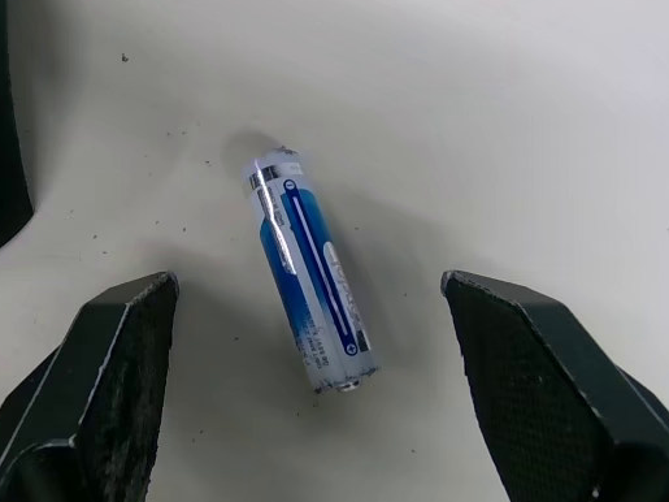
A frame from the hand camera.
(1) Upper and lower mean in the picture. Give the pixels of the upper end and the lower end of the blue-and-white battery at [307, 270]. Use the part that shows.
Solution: [268, 152] and [347, 391]
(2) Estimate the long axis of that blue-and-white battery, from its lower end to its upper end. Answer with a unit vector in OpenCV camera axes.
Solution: x=-0.32, y=-0.92, z=0.23
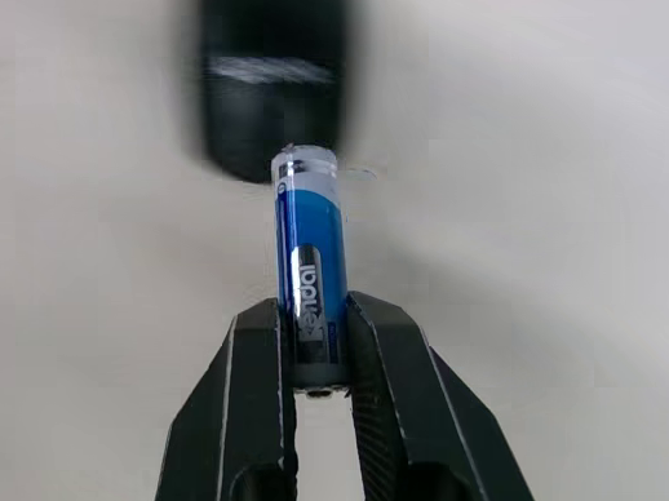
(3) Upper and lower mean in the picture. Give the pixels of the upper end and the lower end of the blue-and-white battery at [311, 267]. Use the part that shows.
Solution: [302, 145] and [320, 388]
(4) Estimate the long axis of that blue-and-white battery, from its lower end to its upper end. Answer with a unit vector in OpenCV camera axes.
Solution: x=-0.09, y=-0.89, z=0.44
